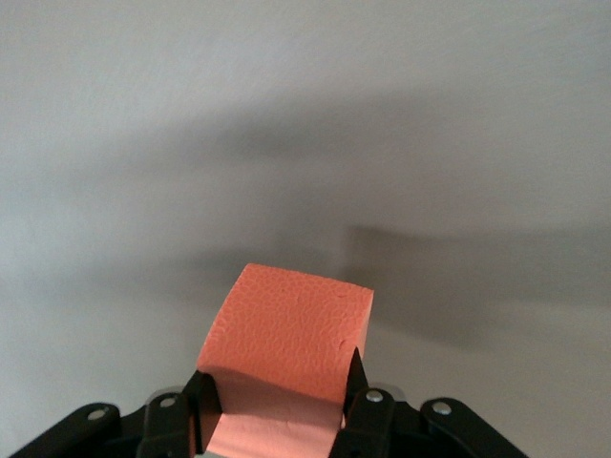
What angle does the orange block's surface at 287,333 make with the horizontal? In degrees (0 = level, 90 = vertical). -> 77 deg.
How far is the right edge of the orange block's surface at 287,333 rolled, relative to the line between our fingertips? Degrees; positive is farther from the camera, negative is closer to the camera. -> 1
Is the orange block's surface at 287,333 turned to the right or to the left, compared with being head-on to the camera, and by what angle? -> To the left by 2 deg.
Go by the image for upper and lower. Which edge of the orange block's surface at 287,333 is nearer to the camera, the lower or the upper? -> The lower edge.
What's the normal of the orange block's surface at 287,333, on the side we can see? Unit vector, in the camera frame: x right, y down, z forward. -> [0.01, -0.79, -0.62]
